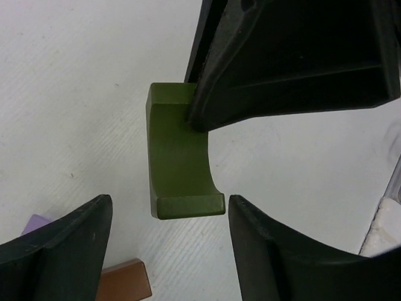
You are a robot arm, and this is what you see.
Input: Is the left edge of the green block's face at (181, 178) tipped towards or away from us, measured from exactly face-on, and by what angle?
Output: 14° towards us
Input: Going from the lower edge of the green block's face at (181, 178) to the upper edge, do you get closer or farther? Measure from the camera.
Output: farther
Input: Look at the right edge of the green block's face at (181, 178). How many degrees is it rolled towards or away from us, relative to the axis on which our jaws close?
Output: 13° away from us
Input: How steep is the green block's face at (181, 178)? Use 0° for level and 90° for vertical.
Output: 5°
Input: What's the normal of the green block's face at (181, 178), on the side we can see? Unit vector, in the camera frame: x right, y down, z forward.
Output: (0.30, -0.33, -0.90)
